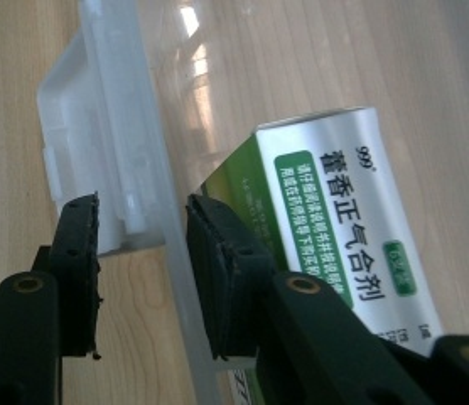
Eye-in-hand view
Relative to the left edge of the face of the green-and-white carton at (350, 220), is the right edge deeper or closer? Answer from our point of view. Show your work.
Normal (right, down, forward): (0.21, -0.14, -0.97)
Result: deeper

